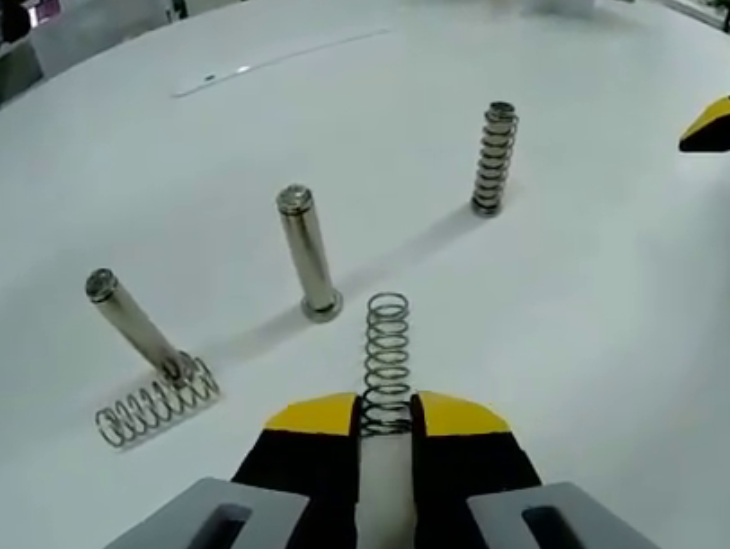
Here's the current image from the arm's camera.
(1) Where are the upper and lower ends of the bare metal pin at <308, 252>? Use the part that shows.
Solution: <291, 184> and <326, 320>
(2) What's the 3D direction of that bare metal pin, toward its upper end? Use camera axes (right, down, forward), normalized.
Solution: x=-0.07, y=-0.63, z=-0.77
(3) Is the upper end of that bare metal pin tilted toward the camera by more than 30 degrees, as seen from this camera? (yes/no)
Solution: yes
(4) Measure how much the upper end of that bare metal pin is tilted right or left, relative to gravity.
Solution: right by 1 degree
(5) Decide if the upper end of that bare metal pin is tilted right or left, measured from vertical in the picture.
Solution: left
